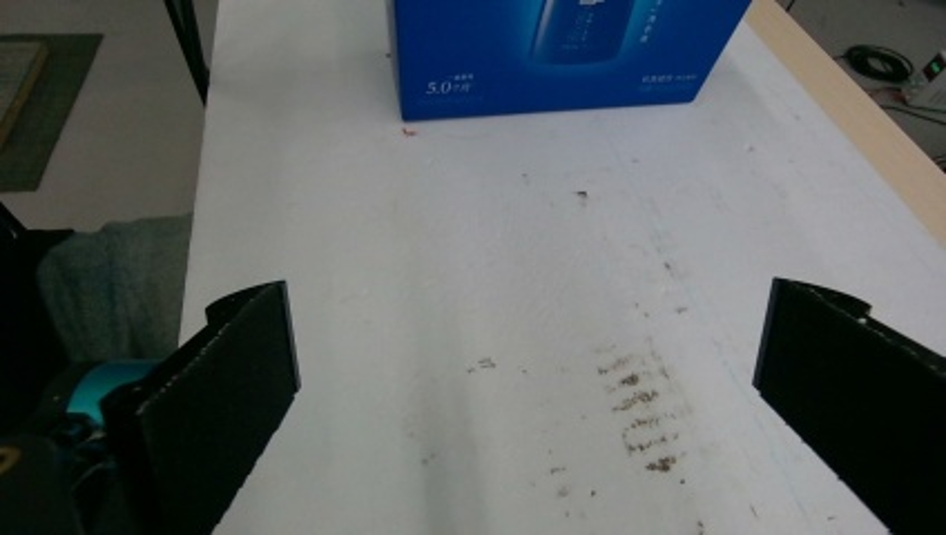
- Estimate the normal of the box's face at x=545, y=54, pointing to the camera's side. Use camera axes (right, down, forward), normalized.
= [0.19, 0.84, -0.50]
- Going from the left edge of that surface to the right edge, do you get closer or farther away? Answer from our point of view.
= Farther away
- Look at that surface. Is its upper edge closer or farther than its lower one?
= Closer
